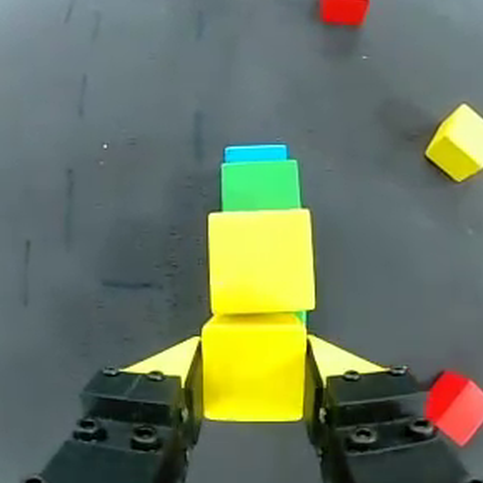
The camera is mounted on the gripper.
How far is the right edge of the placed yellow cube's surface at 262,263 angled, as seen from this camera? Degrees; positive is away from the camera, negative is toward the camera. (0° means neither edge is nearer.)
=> -2
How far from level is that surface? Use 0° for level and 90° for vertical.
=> 5°
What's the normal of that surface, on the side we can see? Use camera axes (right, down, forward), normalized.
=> (-0.09, -0.03, -1.00)
